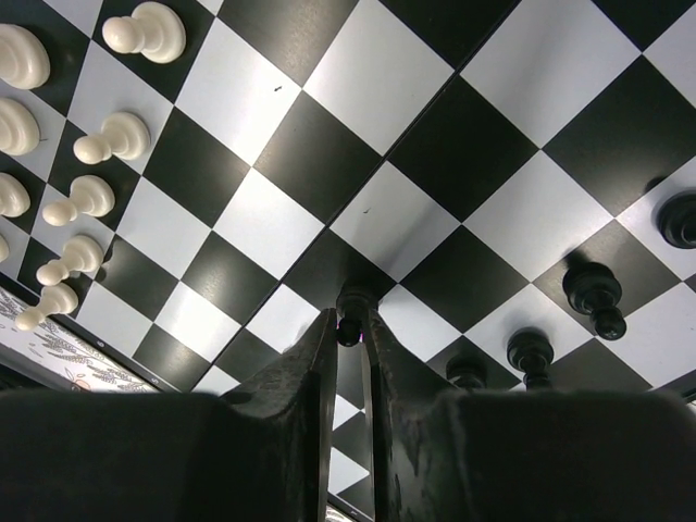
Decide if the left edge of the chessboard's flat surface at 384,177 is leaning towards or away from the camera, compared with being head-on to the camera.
Away
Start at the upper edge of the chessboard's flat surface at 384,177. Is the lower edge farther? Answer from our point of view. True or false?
True
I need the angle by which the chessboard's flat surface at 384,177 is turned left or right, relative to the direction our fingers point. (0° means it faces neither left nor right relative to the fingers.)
Left by 13°
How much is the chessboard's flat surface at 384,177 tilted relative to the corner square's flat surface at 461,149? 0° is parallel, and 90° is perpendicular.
0°
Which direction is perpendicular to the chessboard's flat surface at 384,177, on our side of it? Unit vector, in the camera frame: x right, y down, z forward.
(-0.22, 0.48, -0.85)
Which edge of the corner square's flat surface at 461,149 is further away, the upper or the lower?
Lower
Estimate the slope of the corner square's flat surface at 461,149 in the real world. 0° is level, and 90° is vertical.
1°
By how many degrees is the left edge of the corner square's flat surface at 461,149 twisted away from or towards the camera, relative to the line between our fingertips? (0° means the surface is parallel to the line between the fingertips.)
Away by 12°
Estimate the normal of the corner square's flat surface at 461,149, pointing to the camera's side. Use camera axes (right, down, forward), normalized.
(-0.22, 0.47, -0.86)
